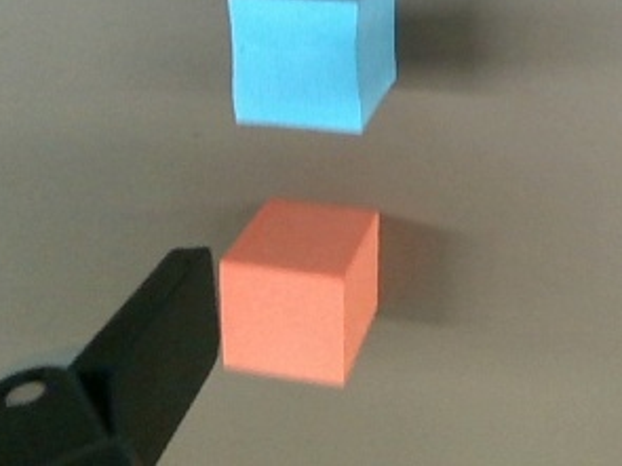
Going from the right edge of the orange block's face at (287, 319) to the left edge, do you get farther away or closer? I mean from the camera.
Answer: farther away
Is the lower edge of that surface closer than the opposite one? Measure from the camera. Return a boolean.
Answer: false
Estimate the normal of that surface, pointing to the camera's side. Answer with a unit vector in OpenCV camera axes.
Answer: (-0.31, 0.51, -0.80)
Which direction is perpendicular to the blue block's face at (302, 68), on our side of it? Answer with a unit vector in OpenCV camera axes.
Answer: (-0.29, 0.53, -0.80)
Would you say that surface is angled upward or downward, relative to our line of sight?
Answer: down
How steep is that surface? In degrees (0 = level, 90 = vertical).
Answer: 3 degrees
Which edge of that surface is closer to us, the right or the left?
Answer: right
